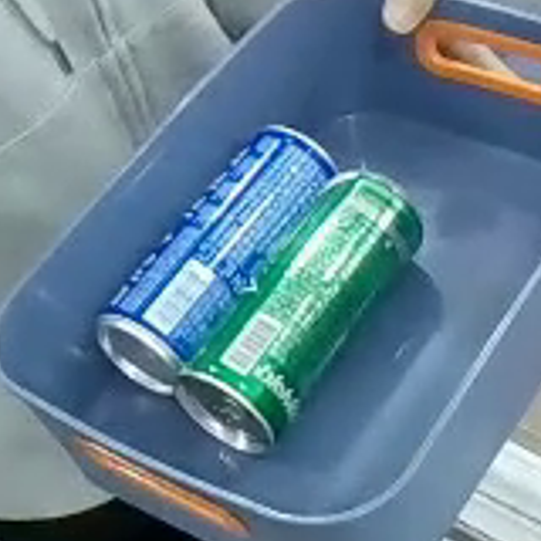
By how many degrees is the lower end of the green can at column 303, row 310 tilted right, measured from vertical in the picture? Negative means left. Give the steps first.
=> Ends: lower column 212, row 435; upper column 396, row 186
Result: -37
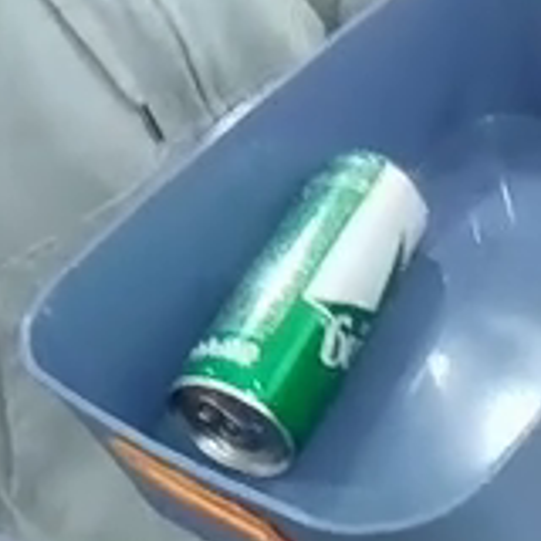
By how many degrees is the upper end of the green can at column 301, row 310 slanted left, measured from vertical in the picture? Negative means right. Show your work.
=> Ends: upper column 391, row 162; lower column 214, row 461
Result: -31
